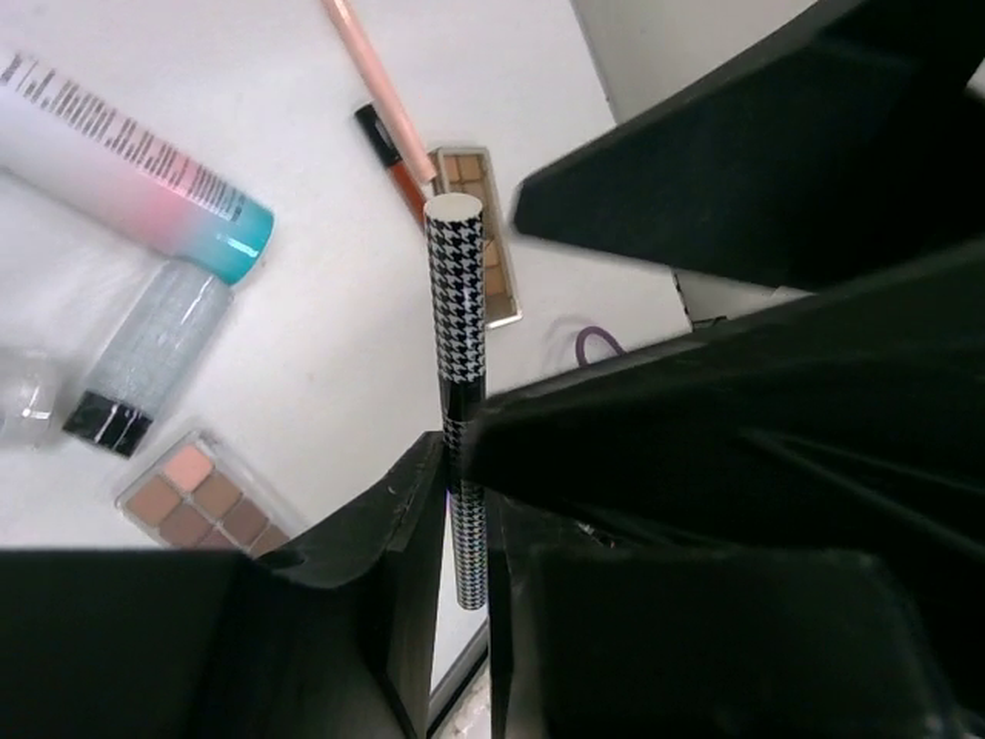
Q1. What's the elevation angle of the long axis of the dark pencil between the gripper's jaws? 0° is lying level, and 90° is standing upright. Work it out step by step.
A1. Ends: lower (466,609); upper (454,194)
Axis, upper to lower (right, down, forward): [-0.01, 0.76, 0.65]
Up: [0.70, -0.04, -0.72]
Result: 30 degrees

